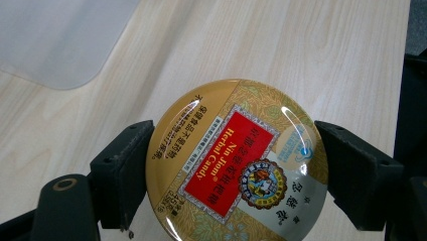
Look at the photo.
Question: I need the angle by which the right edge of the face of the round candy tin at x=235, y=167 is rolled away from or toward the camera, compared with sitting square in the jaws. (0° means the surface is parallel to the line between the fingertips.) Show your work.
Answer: Normal (right, down, forward): [0.00, -0.14, -0.99]
Line between the fingertips: [1.00, 0.01, 0.00]
Result: 0°

